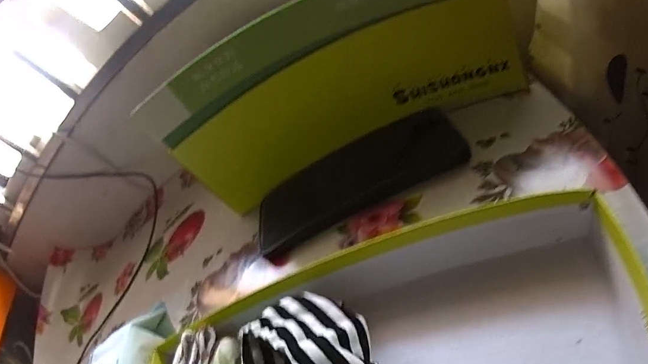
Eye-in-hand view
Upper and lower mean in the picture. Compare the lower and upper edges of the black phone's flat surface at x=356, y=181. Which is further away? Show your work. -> Normal (right, down, forward): x=-0.53, y=-0.66, z=-0.53
Result: the upper edge
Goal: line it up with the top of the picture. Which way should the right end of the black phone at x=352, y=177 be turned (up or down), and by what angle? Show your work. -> Ends: right x=458, y=127; left x=252, y=240
Result: turn it down by 29 degrees
